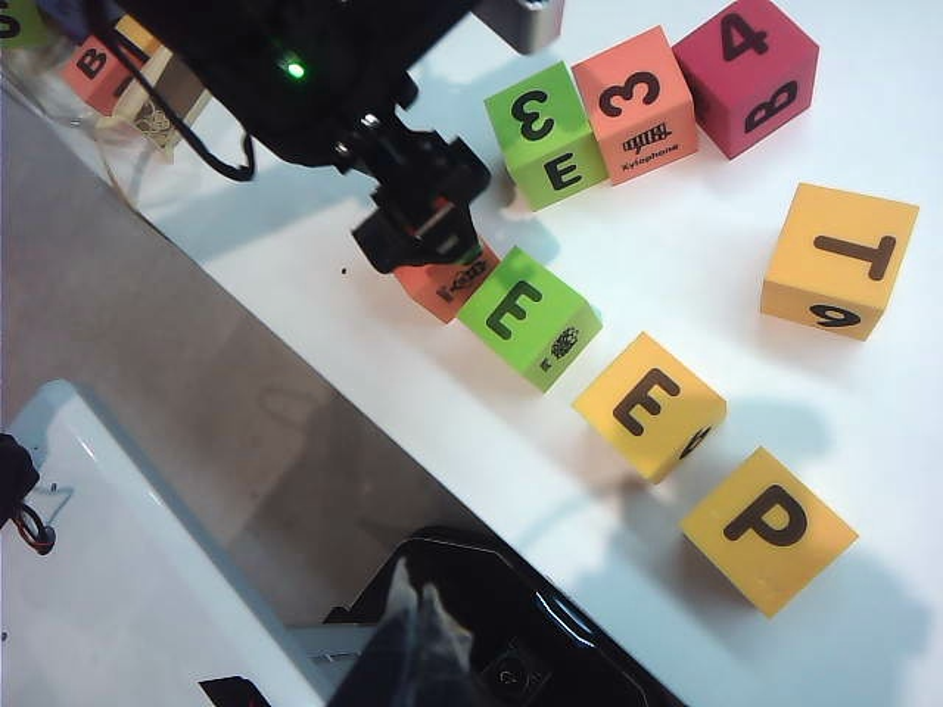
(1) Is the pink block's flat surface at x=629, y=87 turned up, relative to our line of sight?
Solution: yes
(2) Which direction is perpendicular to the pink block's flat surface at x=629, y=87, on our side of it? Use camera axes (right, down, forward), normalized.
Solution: (-0.36, -0.24, -0.90)
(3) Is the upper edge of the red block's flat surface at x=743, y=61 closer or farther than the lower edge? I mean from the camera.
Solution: farther
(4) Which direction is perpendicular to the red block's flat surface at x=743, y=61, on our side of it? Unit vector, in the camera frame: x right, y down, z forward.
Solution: (-0.37, -0.24, -0.90)
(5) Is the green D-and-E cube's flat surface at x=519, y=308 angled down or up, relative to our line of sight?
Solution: up
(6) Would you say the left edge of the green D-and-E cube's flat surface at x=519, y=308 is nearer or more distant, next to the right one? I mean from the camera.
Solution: more distant
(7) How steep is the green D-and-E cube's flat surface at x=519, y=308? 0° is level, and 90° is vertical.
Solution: 1°
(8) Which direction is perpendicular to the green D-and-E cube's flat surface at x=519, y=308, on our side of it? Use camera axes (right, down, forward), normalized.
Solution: (-0.34, -0.25, -0.91)
